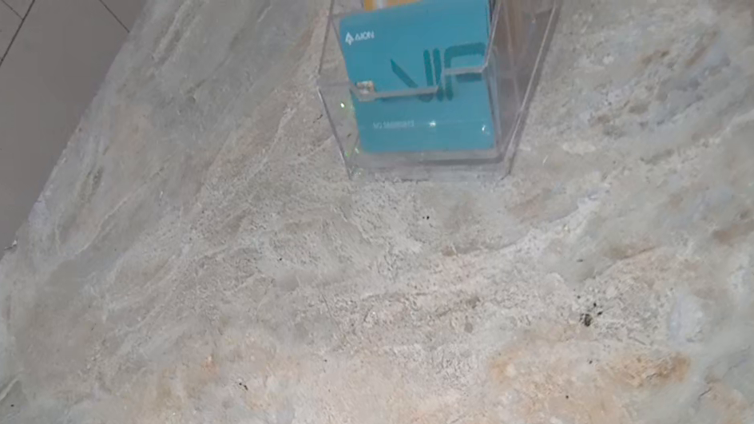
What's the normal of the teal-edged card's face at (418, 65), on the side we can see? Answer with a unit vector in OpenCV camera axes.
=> [-0.56, 0.33, -0.76]
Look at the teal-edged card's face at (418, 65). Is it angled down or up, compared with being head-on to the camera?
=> Down
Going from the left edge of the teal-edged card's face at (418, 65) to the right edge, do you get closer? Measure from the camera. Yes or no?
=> Yes
